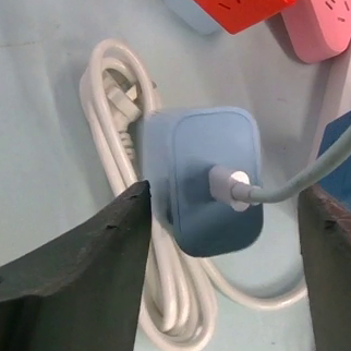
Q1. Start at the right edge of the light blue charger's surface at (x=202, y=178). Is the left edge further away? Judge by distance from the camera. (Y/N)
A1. N

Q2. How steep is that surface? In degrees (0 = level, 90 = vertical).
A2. 19°.

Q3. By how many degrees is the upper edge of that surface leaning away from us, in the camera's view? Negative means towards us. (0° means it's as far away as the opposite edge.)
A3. -7

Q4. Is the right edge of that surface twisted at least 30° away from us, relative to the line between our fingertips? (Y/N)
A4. N

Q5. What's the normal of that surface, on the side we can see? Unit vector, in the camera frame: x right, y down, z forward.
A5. x=0.23, y=0.11, z=-0.97

